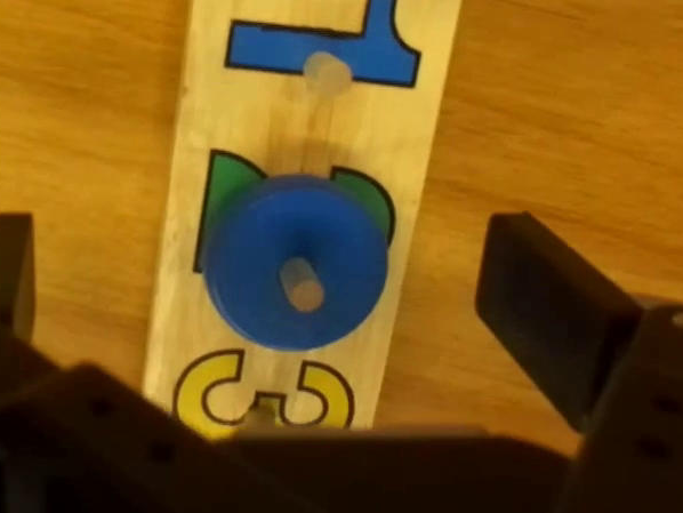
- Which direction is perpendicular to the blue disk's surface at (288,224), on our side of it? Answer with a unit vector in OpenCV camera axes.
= x=0.18, y=0.32, z=-0.93
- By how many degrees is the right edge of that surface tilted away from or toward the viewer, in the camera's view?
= away from the viewer by 7°
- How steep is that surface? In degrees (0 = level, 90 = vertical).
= 4°
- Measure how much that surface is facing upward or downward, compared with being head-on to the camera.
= downward by 17°
